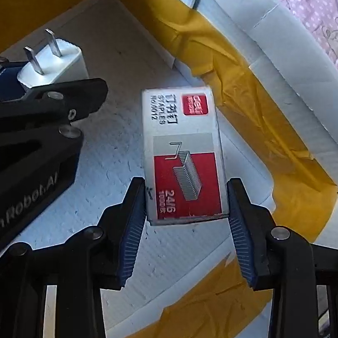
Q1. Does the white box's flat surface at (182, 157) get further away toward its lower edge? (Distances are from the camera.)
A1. no

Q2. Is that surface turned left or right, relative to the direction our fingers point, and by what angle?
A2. 0°

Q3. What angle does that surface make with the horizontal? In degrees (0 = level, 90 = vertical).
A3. 16°

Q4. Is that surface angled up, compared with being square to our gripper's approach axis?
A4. yes

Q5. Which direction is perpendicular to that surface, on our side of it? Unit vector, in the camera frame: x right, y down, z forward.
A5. (-0.06, -0.22, -0.97)

